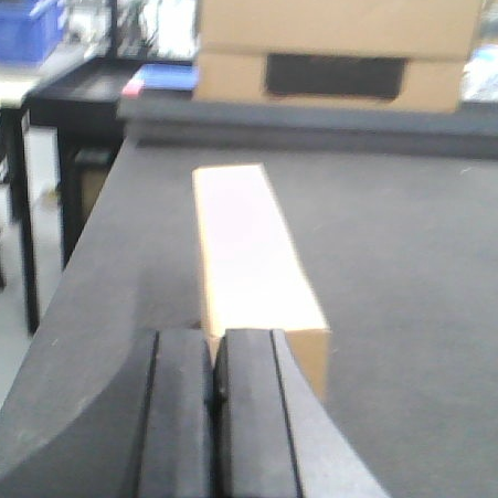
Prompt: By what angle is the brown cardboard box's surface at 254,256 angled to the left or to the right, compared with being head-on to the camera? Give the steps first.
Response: Normal (right, down, forward): [0.06, -0.88, -0.47]
Result: 7° to the right

